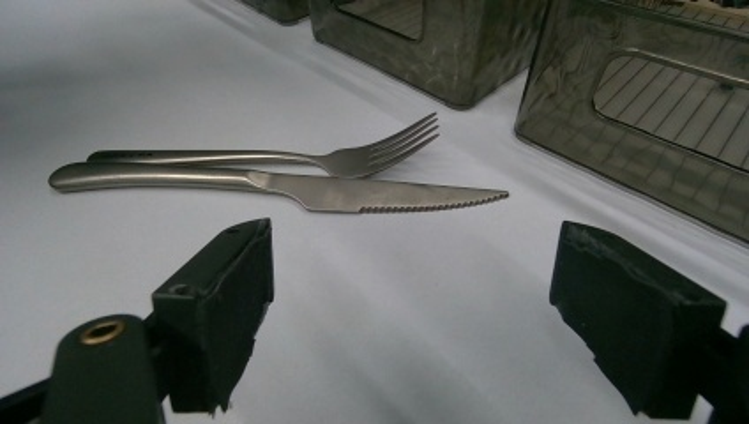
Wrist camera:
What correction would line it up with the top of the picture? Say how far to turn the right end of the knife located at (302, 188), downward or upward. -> Turn it upward by 5 degrees.
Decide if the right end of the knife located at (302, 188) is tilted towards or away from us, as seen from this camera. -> Towards us.
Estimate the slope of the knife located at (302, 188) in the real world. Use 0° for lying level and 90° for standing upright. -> 1 degree.
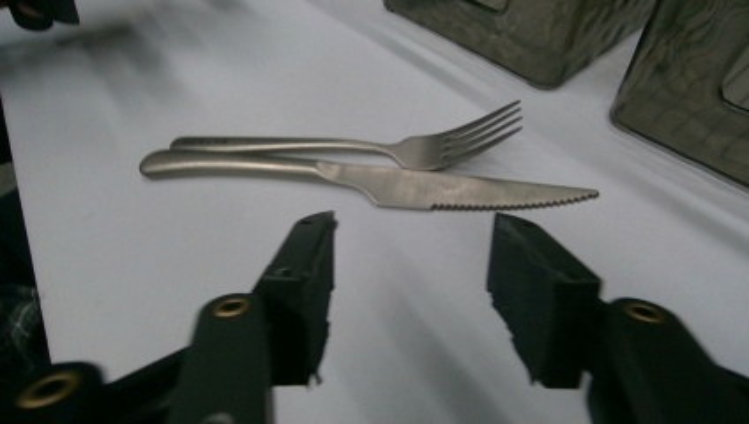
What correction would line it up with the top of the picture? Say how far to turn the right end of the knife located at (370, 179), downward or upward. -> Turn it upward by 7 degrees.
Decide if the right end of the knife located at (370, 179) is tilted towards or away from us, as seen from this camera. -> Towards us.
